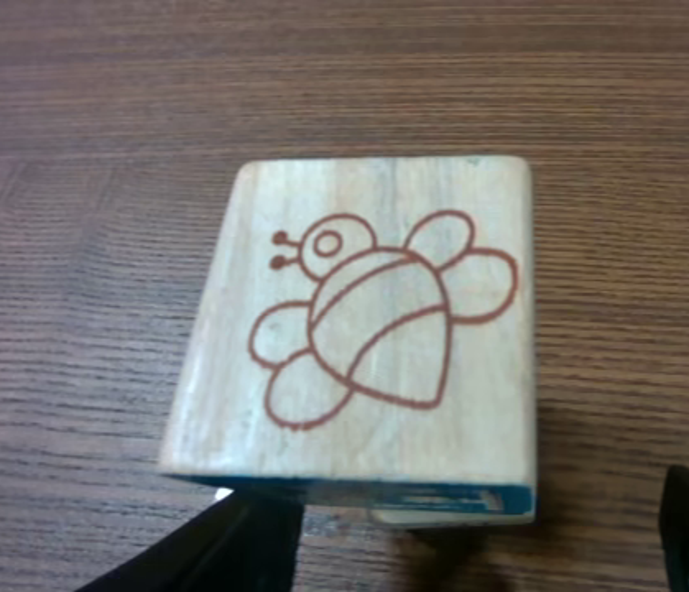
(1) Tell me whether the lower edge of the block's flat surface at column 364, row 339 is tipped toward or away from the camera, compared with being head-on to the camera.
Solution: Toward.
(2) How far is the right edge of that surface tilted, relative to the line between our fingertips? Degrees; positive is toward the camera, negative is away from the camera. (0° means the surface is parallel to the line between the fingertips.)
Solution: 5
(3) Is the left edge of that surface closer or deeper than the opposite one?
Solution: Deeper.
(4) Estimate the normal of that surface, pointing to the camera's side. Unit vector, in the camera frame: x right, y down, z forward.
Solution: [-0.31, -0.39, -0.87]
